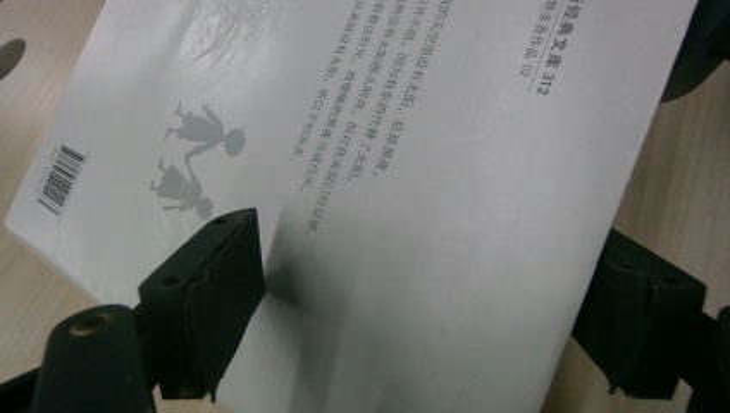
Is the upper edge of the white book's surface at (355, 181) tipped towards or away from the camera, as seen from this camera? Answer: Away from the camera
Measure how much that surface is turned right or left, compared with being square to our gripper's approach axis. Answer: Left by 25 degrees
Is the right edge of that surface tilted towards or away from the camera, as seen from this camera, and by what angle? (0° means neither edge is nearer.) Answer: Towards the camera by 25 degrees
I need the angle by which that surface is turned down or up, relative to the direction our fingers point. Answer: Up by 27 degrees
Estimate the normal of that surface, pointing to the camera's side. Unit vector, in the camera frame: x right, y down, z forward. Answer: [-0.39, -0.16, -0.91]
